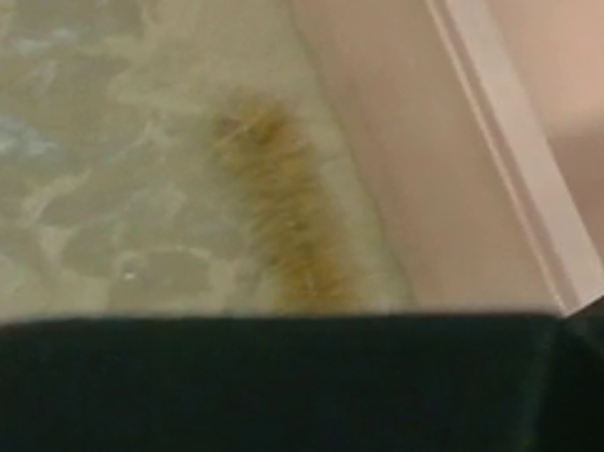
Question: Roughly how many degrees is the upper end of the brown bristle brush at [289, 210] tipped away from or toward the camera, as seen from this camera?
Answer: 6° away

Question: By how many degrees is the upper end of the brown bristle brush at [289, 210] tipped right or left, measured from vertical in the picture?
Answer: 20° left

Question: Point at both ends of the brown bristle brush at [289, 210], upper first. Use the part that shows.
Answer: [249, 101] and [330, 320]

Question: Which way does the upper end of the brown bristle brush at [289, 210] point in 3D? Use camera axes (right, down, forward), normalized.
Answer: x=-0.36, y=-0.93, z=0.09

